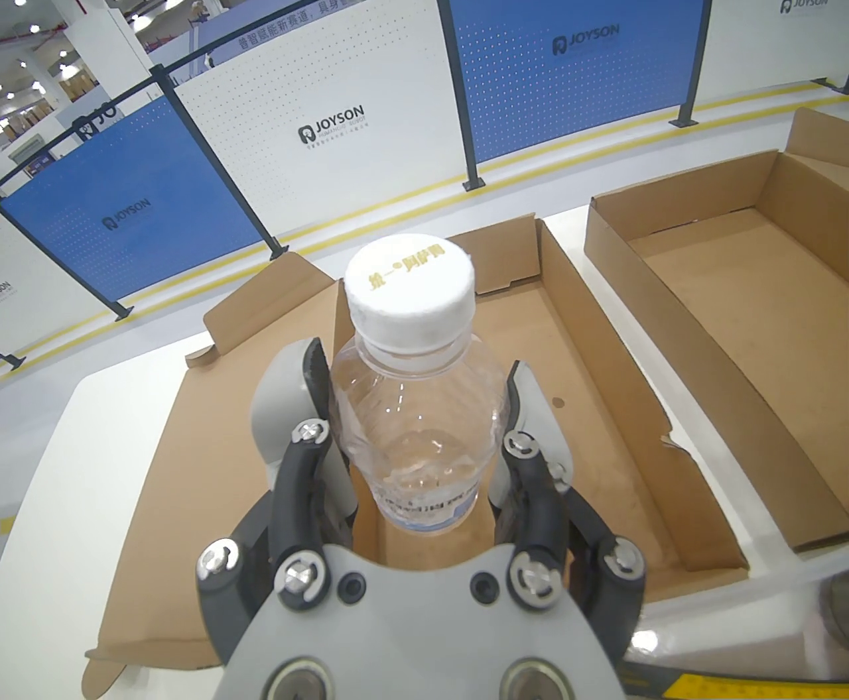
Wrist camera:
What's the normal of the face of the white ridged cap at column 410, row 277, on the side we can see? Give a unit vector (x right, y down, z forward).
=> x=-0.02, y=-0.56, z=-0.83
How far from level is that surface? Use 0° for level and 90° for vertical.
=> 14°
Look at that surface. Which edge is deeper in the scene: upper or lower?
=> the upper edge
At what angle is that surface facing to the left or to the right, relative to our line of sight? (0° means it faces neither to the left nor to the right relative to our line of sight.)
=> to the left by 5°
